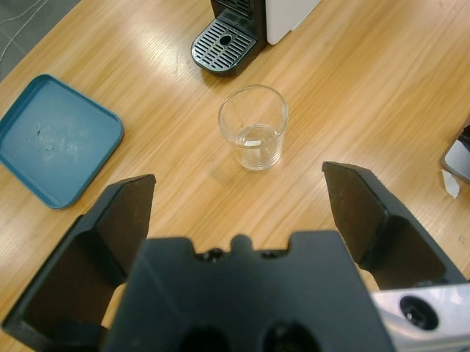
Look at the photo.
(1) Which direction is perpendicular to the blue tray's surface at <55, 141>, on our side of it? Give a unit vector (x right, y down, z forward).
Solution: x=-0.17, y=-0.28, z=-0.95
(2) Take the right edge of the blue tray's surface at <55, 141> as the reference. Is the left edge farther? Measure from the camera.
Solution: Yes.
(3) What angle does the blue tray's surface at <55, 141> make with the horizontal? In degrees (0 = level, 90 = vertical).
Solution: 0 degrees.
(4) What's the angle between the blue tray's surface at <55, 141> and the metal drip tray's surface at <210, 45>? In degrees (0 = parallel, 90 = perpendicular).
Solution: 0 degrees.
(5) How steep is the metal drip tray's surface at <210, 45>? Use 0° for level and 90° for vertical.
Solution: 0 degrees.
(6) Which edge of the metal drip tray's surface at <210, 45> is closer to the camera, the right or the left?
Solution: The right edge.
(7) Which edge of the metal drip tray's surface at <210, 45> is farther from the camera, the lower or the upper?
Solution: The upper edge.
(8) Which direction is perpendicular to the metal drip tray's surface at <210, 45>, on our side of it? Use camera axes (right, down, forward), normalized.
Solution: x=-0.17, y=-0.28, z=-0.94
